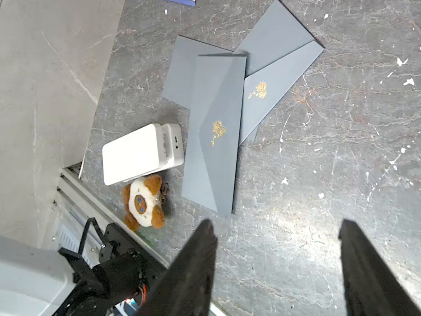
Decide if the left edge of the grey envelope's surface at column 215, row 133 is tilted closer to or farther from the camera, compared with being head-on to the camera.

Farther from the camera

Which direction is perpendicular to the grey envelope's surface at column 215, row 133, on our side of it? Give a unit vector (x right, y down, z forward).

[-0.69, 0.10, -0.71]

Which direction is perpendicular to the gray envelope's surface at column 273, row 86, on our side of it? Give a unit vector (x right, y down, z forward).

[-0.63, 0.14, -0.76]

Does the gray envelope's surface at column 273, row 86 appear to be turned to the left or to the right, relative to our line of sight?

To the left

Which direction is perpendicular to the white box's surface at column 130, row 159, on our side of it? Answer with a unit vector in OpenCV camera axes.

[-0.64, 0.10, -0.76]

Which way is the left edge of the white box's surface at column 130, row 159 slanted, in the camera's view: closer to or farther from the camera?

Farther from the camera

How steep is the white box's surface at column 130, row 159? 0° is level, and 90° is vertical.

2°

